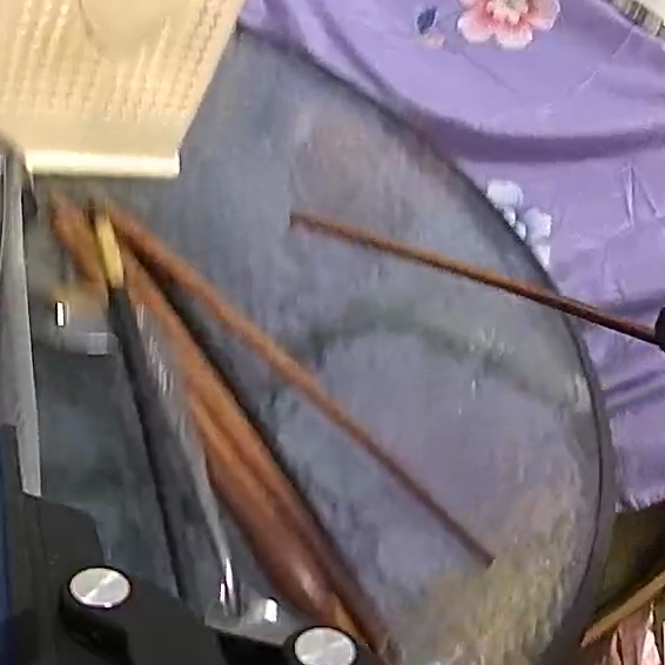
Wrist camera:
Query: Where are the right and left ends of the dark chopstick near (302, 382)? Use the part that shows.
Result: (491, 563) and (101, 206)
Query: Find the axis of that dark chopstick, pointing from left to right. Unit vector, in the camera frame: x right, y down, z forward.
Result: x=0.76, y=0.65, z=-0.02
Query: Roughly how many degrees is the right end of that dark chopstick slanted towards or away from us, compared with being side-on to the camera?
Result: 0°
